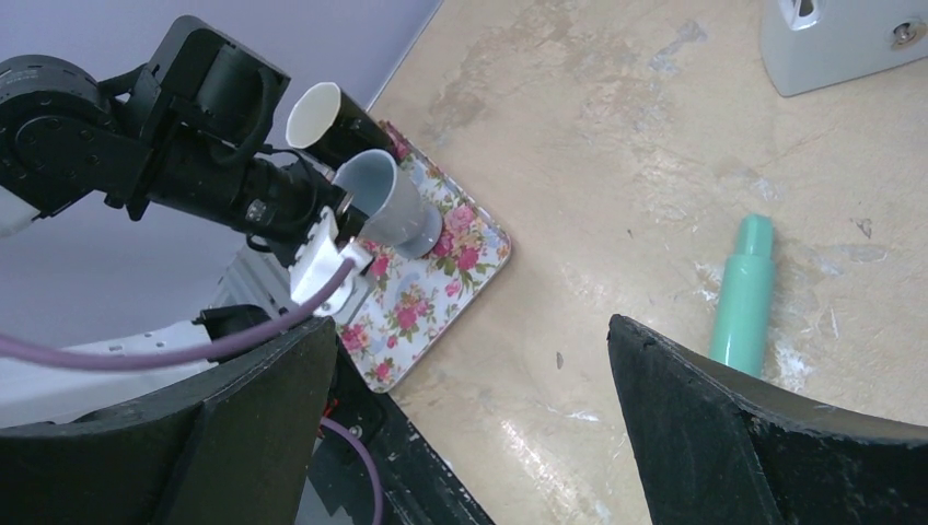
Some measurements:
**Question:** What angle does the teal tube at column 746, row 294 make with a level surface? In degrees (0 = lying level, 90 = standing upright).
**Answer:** 4°

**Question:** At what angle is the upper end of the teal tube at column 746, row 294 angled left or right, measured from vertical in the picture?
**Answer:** 8° right

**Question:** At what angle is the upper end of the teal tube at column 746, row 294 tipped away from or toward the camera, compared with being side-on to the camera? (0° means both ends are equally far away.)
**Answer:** 19° away

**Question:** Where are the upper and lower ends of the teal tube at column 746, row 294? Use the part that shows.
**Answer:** column 757, row 214 and column 735, row 373

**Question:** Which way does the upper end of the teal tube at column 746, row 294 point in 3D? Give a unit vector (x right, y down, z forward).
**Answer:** [0.28, -0.92, 0.26]

